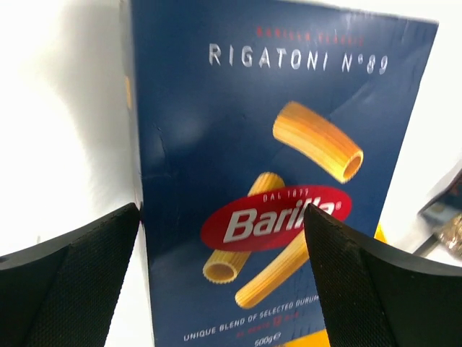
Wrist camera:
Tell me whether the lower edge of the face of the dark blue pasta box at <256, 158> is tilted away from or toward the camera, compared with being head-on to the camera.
Away.
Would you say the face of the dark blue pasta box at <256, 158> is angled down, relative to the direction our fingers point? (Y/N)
N
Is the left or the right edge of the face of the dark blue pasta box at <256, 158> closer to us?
Left.
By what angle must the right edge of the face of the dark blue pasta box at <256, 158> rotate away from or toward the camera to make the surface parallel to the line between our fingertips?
Turn it 22 deg toward the camera.
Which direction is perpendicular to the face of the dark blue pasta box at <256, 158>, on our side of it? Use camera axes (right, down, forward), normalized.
x=0.36, y=0.39, z=-0.84
